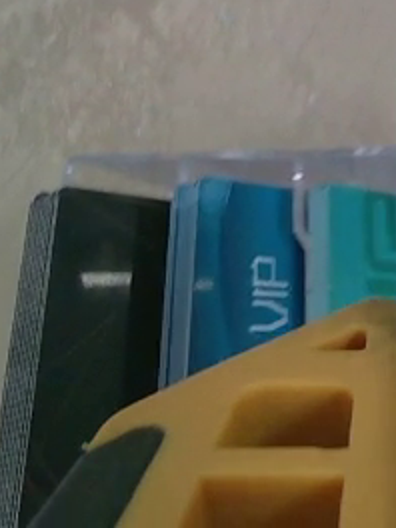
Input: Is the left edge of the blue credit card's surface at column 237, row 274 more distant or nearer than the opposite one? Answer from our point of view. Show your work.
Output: Normal (right, down, forward): [0.45, -0.11, -0.89]
Result: nearer
